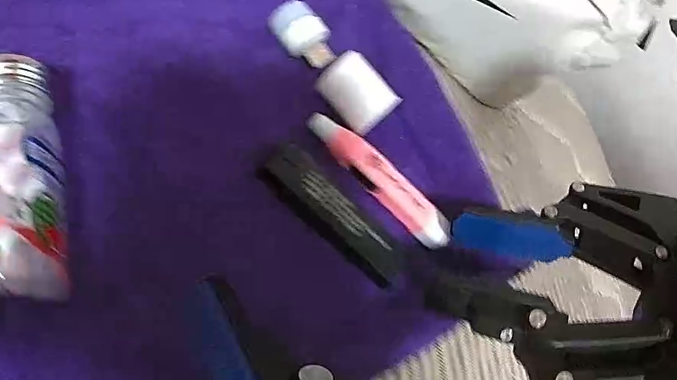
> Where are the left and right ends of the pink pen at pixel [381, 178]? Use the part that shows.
[312, 115] and [445, 246]
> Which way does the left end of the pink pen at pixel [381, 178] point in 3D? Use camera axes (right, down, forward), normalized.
[-0.73, -0.65, -0.20]
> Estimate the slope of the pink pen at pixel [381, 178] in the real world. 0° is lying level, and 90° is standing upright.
2°
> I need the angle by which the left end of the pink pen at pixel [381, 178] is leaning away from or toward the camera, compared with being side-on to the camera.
15° toward
